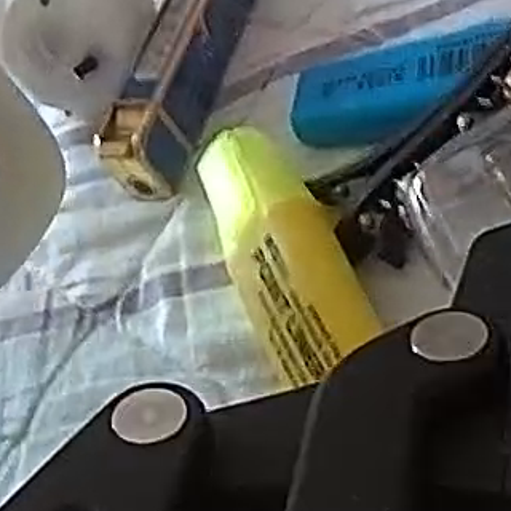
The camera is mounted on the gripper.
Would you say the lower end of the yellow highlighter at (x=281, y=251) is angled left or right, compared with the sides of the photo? right
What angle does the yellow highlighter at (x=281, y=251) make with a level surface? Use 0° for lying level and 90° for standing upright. 2 degrees
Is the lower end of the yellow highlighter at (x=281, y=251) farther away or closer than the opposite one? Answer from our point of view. closer
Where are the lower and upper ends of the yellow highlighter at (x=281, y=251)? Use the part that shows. (x=342, y=370) and (x=226, y=130)
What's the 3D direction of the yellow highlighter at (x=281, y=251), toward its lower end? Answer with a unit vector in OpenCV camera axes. [0.30, 0.70, -0.64]
